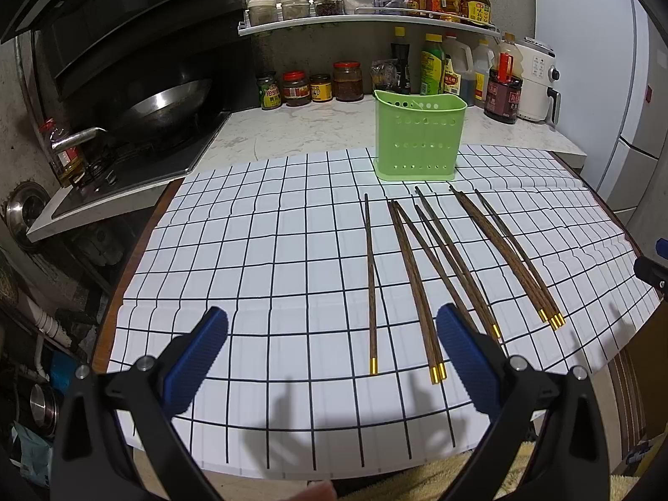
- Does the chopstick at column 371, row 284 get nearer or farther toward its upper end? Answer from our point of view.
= Farther.
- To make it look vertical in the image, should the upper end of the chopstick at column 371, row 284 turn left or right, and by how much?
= Turn it right by 3°.
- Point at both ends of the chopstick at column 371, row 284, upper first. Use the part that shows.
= column 365, row 193 and column 373, row 375
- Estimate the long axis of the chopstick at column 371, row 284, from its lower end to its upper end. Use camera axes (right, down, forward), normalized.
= x=0.05, y=-0.75, z=0.66
